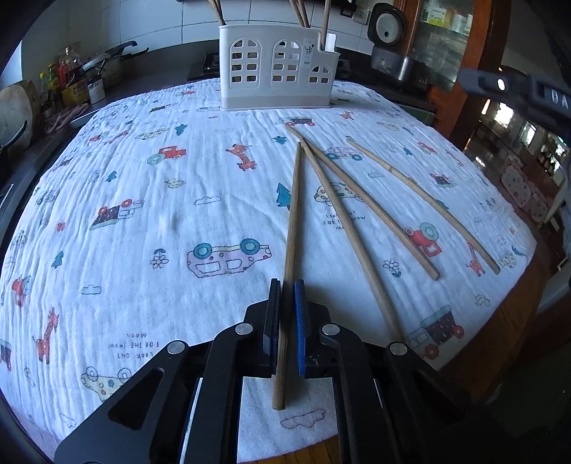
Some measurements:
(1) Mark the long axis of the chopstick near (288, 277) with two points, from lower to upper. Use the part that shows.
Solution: (277, 409) and (299, 142)
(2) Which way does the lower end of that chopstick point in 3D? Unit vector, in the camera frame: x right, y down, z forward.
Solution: x=-0.08, y=0.78, z=-0.62
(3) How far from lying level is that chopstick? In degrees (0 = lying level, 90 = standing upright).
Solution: 1°.
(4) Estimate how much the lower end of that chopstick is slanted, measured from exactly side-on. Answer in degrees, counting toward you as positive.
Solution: 41
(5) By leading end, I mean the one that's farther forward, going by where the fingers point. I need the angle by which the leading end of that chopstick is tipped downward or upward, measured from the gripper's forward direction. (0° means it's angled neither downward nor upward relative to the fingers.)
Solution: Up by 36°.
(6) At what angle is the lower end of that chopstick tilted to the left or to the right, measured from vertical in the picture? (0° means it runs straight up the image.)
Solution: Left by 5°.
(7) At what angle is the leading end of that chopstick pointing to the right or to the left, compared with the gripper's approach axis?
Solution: Right by 5°.
